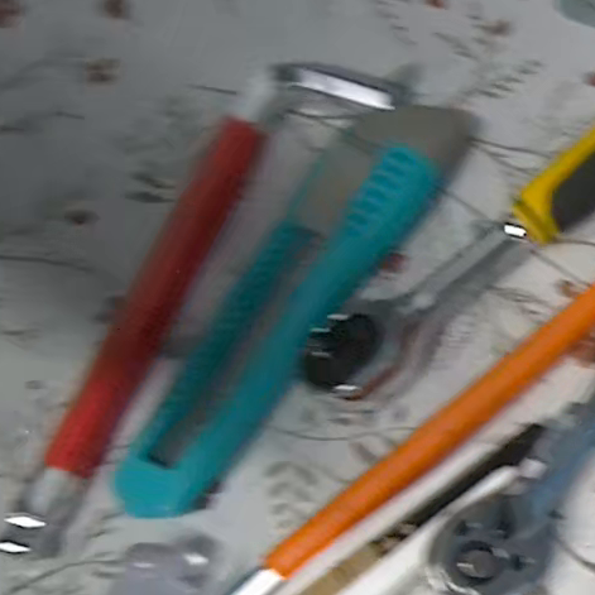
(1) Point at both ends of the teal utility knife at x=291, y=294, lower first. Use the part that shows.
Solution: x=136, y=516 and x=436, y=87
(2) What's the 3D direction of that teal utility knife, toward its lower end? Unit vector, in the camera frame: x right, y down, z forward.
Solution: (-0.54, 0.84, -0.05)
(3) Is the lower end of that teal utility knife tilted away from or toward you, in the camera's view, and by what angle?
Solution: Toward by 3 degrees
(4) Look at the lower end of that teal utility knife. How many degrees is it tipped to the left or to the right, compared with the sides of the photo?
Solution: Left by 35 degrees
